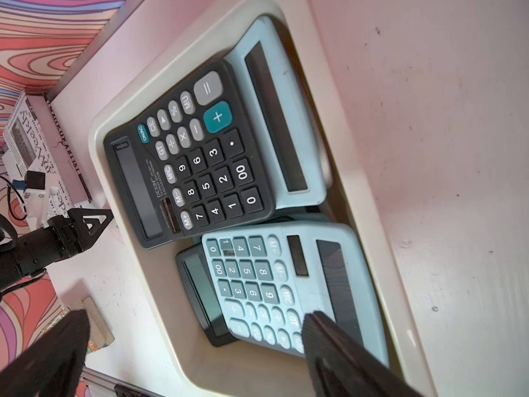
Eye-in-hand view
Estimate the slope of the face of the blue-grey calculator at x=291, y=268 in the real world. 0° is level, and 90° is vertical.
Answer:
9°
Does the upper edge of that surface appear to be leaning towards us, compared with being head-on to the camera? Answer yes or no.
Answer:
yes
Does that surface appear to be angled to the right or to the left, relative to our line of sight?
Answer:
to the left
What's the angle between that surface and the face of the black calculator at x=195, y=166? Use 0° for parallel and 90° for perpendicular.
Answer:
12°
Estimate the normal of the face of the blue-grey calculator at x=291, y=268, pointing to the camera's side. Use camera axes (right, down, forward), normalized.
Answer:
[-0.40, 0.24, -0.88]
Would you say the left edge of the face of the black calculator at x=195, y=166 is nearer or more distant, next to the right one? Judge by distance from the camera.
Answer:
more distant
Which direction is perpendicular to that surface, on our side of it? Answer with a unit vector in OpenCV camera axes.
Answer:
[-0.21, 0.24, -0.95]
